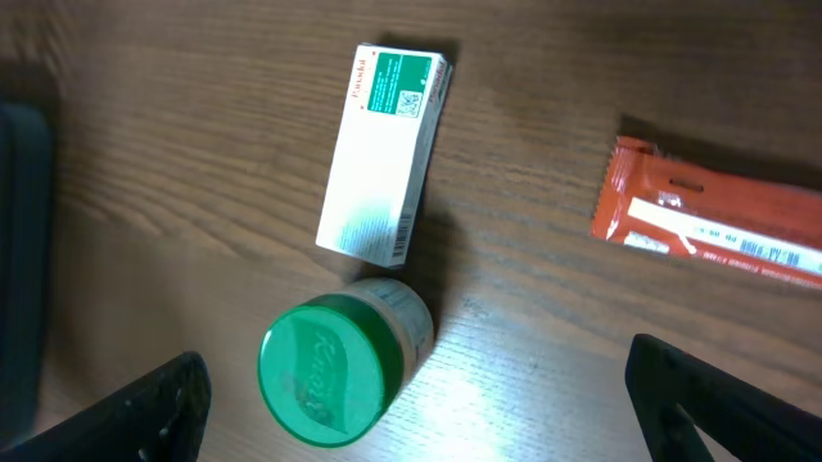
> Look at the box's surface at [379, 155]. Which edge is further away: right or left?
Left.
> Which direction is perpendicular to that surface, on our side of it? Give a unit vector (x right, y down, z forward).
[-0.37, 0.01, -0.93]
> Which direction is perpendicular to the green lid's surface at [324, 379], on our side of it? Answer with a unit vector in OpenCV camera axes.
[-0.31, 0.04, -0.95]
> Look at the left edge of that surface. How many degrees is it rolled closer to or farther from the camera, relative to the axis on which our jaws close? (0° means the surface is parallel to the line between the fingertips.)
18 degrees farther.
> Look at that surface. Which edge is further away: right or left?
Left.
